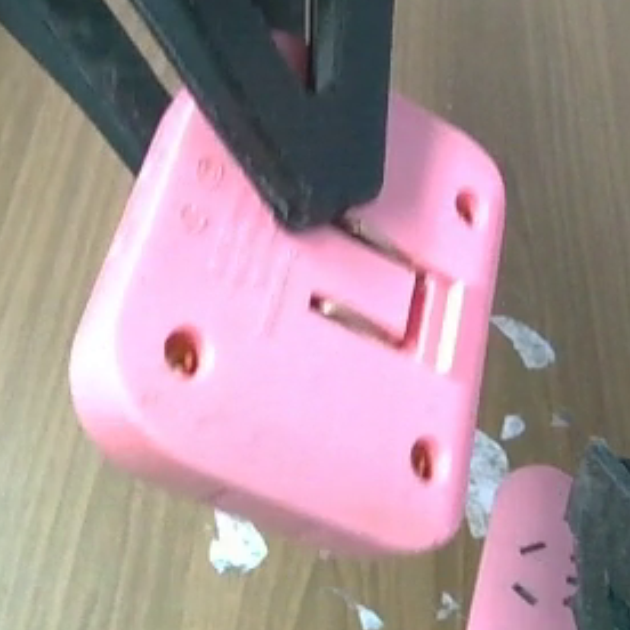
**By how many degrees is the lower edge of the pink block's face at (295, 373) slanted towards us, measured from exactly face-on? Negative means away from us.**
13

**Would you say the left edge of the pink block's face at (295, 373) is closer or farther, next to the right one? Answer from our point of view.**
closer

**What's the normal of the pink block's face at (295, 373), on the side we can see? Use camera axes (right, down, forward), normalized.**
[0.53, -0.25, -0.81]

